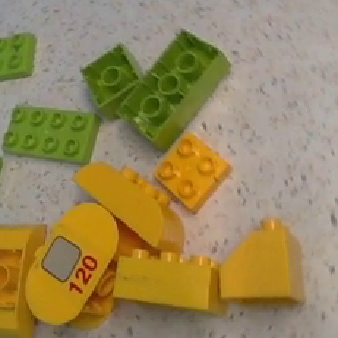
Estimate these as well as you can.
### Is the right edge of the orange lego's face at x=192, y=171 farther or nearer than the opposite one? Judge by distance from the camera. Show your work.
Normal (right, down, forward): (-0.32, -0.24, -0.92)
Result: nearer

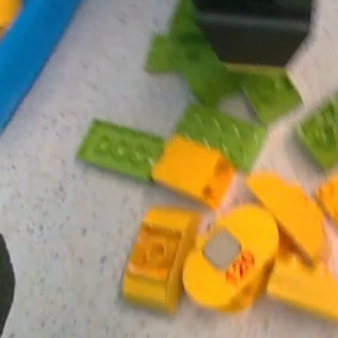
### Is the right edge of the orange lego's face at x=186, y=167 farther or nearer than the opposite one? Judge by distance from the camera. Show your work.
Normal (right, down, forward): (-0.40, -0.35, -0.85)
Result: nearer

